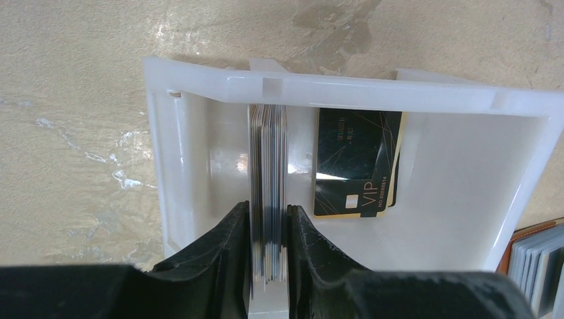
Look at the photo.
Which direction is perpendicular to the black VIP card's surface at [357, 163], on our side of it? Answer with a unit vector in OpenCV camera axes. x=0.15, y=0.32, z=-0.93
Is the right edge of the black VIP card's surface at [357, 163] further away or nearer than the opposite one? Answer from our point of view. Further away
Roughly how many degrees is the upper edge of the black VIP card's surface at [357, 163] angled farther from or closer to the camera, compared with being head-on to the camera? 21 deg closer to the camera
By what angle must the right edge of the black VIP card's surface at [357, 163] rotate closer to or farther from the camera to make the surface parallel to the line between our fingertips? Turn it 9 deg closer to the camera
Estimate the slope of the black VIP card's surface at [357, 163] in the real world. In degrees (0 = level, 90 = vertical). 4 deg
